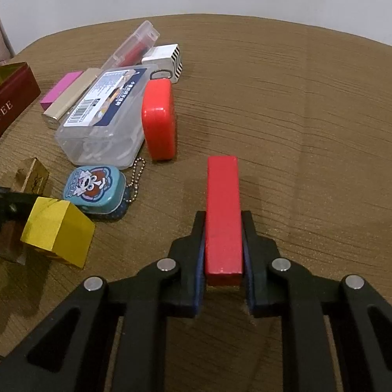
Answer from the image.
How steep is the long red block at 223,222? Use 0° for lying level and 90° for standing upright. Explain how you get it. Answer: Ends: upper 224,155; lower 222,288
Axis, lower to upper (right, down, forward): x=0.08, y=-0.83, z=0.55
Up: x=-0.17, y=-0.49, z=-0.85
Result: 4 deg
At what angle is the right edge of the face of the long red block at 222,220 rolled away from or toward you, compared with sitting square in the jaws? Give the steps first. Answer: Normal (right, down, forward): x=-0.11, y=-0.55, z=-0.83
Line between the fingertips: x=0.99, y=0.01, z=-0.11
Result: toward by 1 deg
